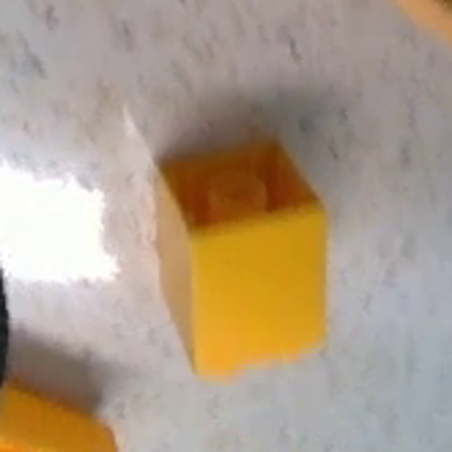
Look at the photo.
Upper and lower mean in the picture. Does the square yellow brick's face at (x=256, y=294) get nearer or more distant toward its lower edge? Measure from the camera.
more distant
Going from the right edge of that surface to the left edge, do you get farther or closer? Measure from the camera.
closer
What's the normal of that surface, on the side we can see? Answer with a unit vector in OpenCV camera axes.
x=0.33, y=0.50, z=-0.80
